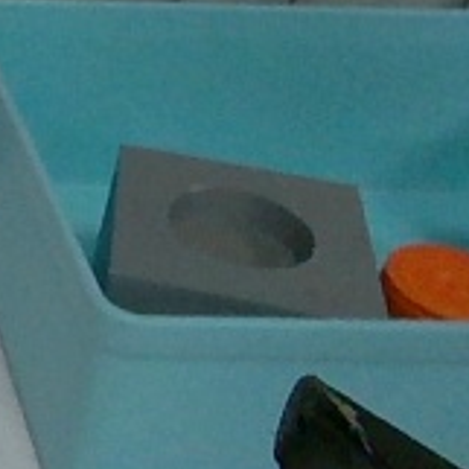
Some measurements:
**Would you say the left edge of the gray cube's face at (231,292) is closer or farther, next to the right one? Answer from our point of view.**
closer

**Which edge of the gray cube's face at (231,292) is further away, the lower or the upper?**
upper

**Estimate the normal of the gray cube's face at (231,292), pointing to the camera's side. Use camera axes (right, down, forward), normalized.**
(0.27, -0.79, -0.55)

